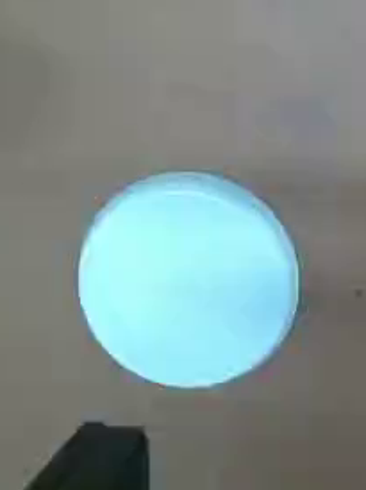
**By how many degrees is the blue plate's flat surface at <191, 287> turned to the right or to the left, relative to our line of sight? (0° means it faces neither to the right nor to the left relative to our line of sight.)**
Left by 12°

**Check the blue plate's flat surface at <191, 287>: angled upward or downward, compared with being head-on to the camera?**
Down

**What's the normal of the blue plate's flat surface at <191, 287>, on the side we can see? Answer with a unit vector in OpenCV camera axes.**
x=-0.22, y=0.21, z=-0.95

